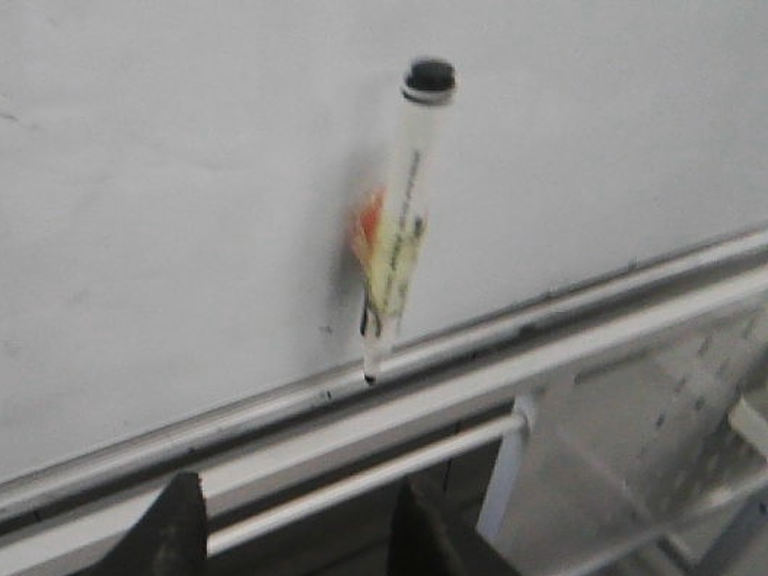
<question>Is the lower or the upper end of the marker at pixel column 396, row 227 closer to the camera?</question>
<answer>the upper end</answer>
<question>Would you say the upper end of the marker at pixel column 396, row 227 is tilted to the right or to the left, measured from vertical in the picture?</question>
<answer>to the right</answer>
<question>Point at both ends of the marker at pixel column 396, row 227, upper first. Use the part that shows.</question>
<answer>column 428, row 58 and column 367, row 383</answer>
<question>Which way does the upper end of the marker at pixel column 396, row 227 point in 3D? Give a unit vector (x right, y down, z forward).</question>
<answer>x=0.14, y=-0.78, z=-0.61</answer>
